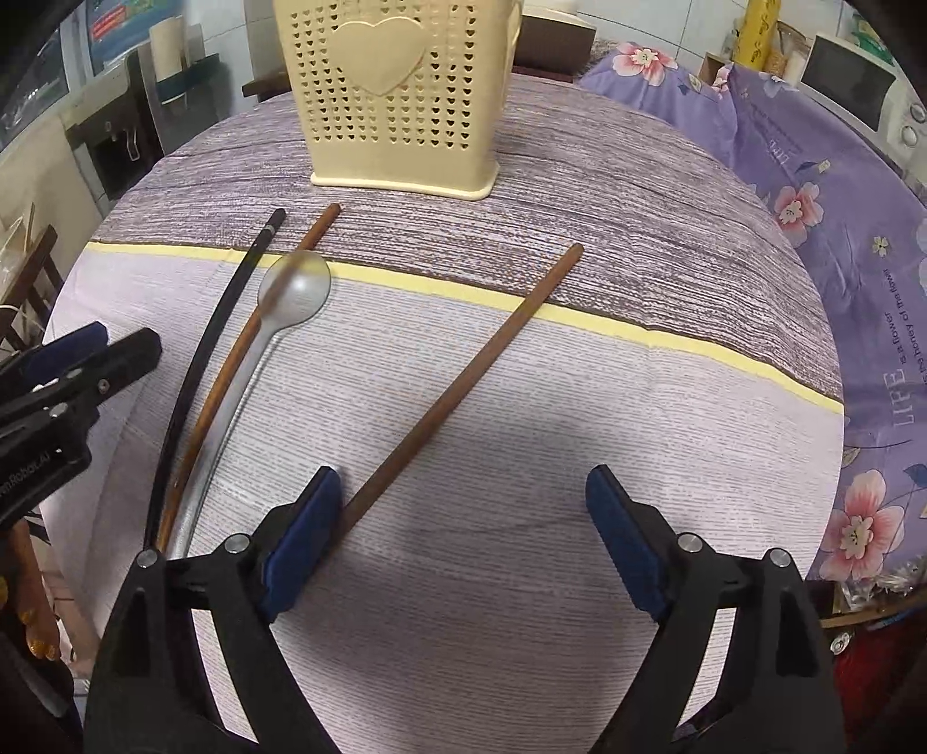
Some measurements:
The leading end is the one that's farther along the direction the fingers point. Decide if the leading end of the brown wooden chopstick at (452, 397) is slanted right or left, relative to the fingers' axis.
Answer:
right
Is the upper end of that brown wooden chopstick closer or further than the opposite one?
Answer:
further
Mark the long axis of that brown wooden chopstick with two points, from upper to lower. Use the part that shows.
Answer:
(581, 245) and (322, 547)
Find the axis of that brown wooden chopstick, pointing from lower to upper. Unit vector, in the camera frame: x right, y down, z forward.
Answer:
x=0.60, y=-0.69, z=0.41
